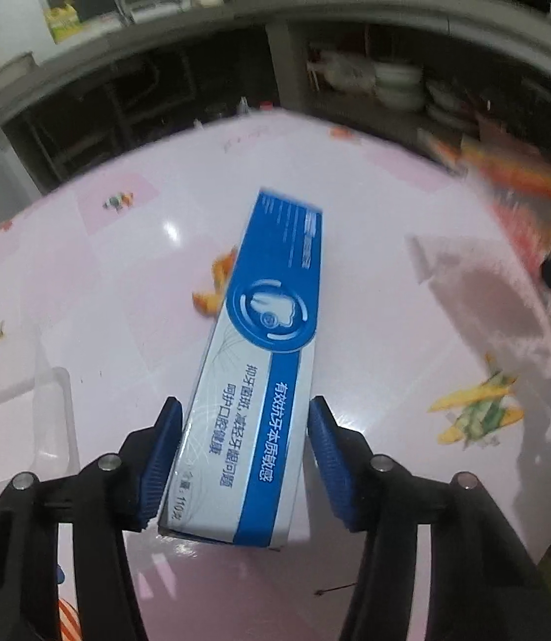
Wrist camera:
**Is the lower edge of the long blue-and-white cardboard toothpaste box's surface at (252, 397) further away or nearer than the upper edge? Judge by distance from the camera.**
Nearer

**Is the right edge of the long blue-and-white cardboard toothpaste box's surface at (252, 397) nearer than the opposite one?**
No

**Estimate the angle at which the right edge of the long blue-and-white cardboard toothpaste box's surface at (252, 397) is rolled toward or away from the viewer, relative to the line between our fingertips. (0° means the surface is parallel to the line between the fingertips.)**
11 deg away

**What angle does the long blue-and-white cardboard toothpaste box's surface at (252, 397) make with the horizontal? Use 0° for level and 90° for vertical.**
22 deg

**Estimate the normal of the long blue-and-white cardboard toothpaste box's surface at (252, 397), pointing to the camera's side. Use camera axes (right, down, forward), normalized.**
[0.30, -0.52, -0.80]

